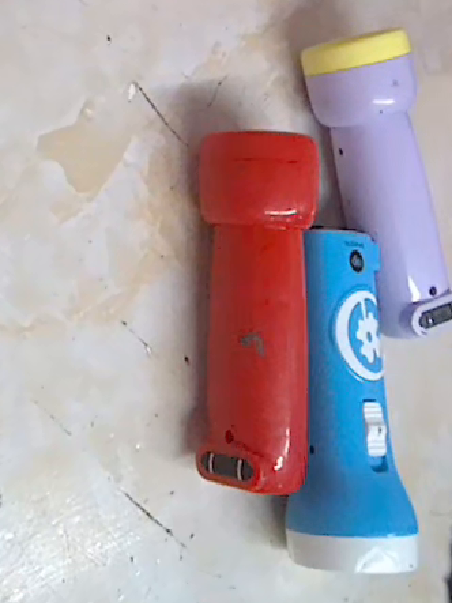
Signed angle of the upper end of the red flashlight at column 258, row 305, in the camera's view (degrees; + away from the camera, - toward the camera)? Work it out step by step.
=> Ends: upper column 258, row 131; lower column 258, row 493
Axis, lower to upper (right, down, forward): [0.03, -1.00, -0.06]
Result: -3
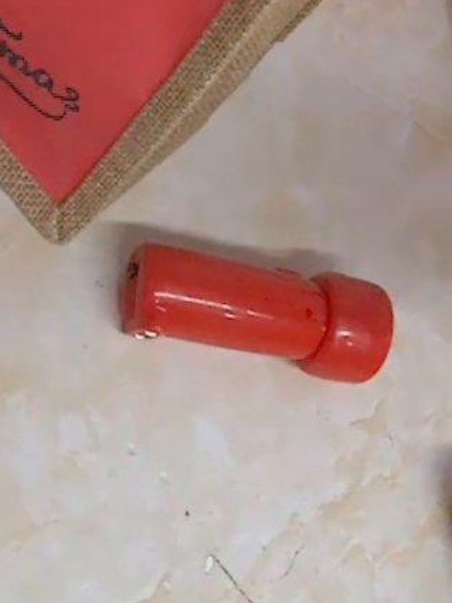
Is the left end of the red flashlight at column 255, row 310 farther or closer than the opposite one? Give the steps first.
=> Ends: left column 123, row 277; right column 390, row 344
Axis, right to left (right, down, forward): [-0.88, -0.21, -0.43]
Result: Closer.
